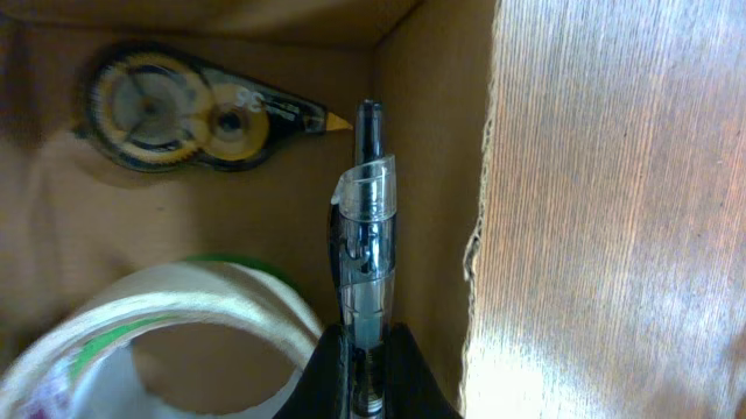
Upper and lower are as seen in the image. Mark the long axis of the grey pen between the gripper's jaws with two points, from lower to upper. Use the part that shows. (x=362, y=417) and (x=370, y=100)
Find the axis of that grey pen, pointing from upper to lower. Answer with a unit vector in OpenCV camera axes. x=-0.03, y=0.99, z=0.14
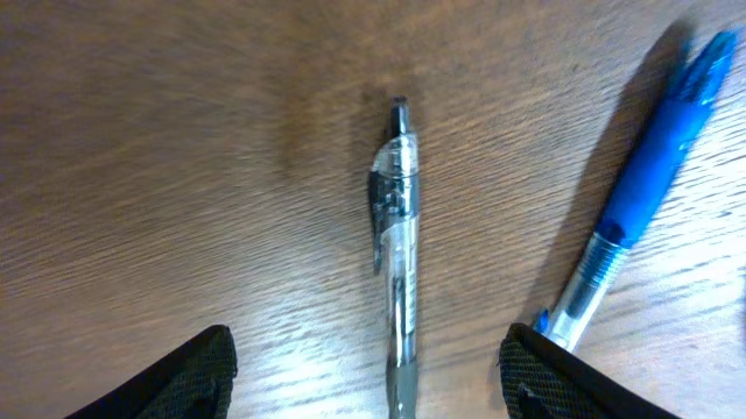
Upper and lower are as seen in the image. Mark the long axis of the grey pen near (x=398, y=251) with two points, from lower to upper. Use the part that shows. (x=404, y=418) and (x=392, y=97)
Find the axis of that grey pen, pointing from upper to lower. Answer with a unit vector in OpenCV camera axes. x=0.06, y=0.90, z=0.44
